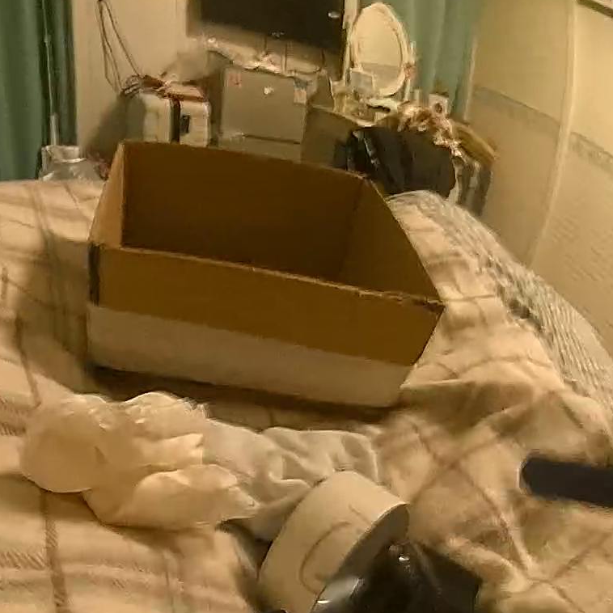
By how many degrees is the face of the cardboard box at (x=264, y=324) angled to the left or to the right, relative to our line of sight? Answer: to the right by 8°
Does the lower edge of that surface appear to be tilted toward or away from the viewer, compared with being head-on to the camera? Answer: away from the viewer
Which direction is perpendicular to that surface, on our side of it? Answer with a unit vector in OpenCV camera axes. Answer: (0.18, 0.57, -0.80)
